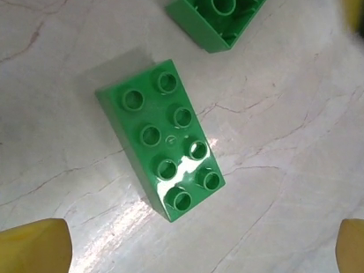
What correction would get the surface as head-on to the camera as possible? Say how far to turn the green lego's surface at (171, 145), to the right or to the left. Turn it 25 deg to the left.
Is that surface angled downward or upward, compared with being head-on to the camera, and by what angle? 6 deg downward.
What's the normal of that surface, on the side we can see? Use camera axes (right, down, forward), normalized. x=0.45, y=0.08, z=-0.89
